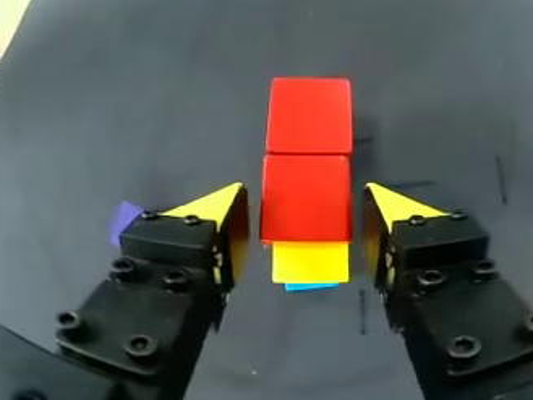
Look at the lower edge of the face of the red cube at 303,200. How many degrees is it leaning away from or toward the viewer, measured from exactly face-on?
1 degree toward
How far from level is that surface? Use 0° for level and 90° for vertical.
11 degrees
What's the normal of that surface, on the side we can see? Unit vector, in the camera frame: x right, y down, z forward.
x=-0.18, y=-0.01, z=-0.98
